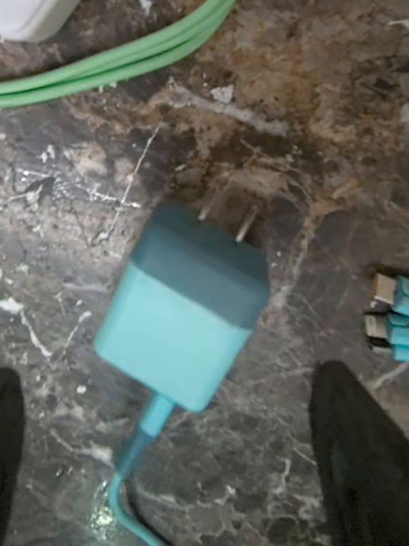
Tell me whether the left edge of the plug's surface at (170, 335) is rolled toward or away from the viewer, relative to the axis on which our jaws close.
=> Away.
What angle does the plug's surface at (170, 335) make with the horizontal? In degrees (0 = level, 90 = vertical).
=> 7 deg.
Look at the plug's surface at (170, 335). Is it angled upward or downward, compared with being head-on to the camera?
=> Down.
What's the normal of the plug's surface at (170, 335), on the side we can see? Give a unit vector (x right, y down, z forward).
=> x=-0.10, y=0.49, z=-0.86
